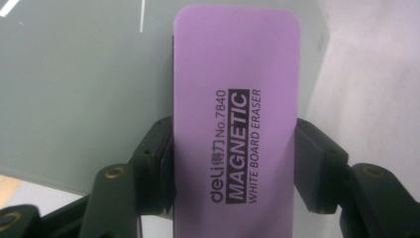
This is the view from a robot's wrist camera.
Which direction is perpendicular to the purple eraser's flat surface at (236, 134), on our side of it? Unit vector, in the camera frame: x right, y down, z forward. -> (0.07, 0.05, -1.00)
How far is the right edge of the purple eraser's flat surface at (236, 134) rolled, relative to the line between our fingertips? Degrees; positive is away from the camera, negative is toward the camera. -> 4
